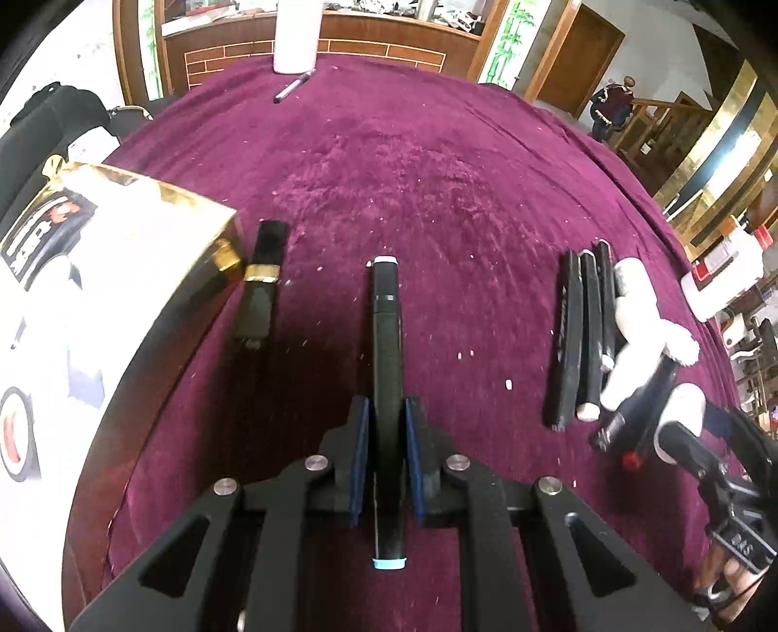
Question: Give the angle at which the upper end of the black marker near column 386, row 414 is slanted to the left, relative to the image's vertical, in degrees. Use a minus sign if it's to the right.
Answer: 1

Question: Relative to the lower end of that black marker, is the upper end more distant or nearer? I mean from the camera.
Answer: more distant

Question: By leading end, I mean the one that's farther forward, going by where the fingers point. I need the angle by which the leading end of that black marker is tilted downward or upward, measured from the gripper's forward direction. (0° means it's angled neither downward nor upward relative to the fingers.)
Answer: upward by 48°

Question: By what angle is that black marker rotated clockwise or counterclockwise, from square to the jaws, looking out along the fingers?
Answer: counterclockwise by 1°

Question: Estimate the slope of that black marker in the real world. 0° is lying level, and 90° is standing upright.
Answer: 0°

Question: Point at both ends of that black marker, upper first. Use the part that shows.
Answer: column 385, row 255 and column 388, row 570

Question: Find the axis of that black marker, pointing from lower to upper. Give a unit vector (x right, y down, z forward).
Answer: x=-0.01, y=-0.88, z=0.48

